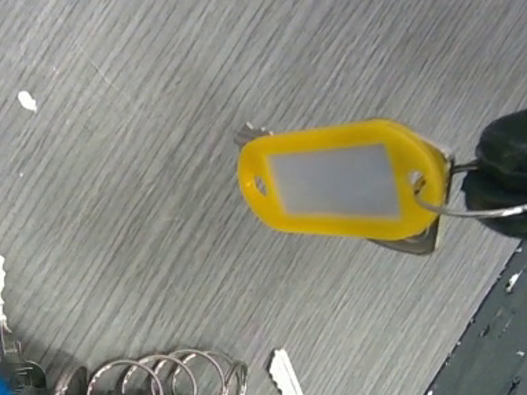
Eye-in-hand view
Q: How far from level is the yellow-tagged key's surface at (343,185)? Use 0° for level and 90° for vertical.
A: 89°
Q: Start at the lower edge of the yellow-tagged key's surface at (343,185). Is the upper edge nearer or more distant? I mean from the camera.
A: nearer
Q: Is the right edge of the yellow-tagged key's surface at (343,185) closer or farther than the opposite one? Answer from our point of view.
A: closer
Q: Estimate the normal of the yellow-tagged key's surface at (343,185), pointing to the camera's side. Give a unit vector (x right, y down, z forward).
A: [-0.73, 0.35, -0.58]
